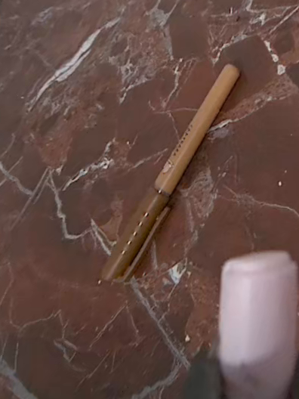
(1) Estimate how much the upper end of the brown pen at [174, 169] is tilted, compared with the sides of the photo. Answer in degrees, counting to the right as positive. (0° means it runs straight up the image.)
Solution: 30
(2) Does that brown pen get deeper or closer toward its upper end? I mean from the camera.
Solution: Closer
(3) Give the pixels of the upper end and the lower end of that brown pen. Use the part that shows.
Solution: [234, 66] and [107, 283]
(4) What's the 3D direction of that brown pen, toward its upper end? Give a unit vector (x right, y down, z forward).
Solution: [0.51, -0.83, -0.24]
